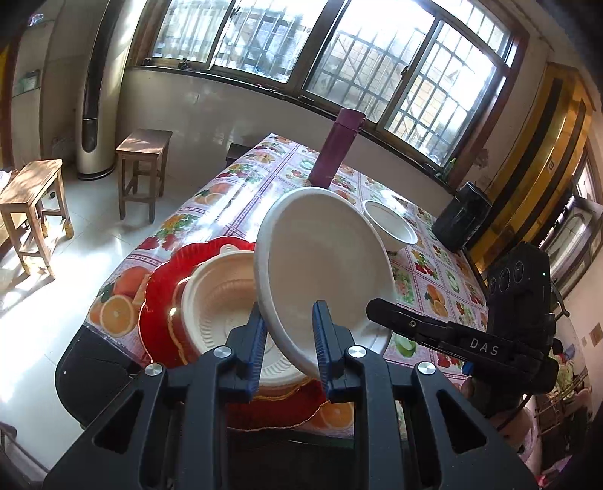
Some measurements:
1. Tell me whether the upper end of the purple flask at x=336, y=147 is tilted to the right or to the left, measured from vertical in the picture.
to the right
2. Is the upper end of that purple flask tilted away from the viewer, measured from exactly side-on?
no
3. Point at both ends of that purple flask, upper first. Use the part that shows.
x=355, y=108 and x=317, y=187
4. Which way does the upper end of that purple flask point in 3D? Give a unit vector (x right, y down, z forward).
x=0.37, y=-0.71, z=-0.60
